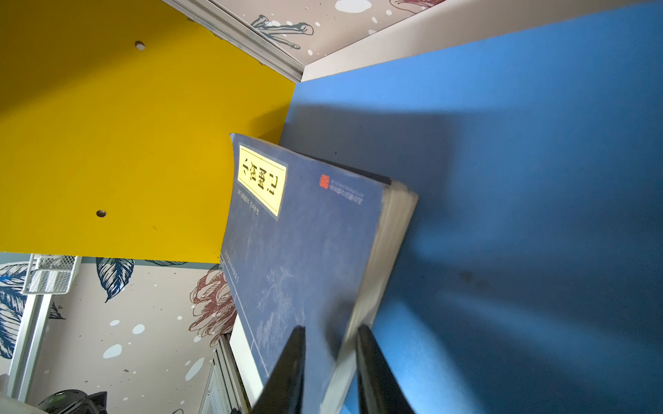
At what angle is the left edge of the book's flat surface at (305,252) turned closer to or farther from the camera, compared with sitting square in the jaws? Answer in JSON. {"direction": "farther", "degrees": 52}
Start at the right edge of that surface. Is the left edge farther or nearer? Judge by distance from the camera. farther
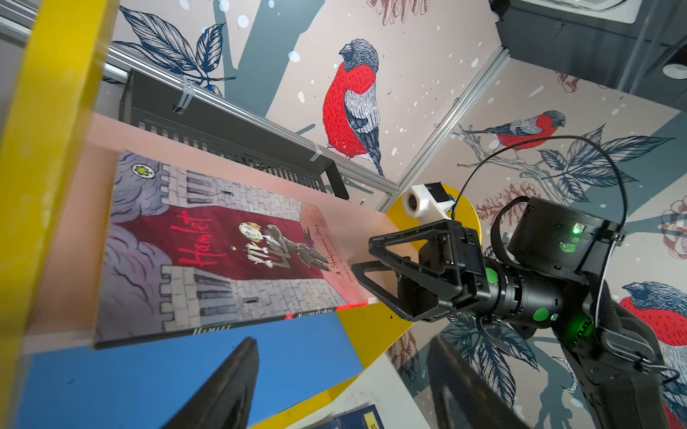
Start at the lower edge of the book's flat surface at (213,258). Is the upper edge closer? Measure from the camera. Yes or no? no
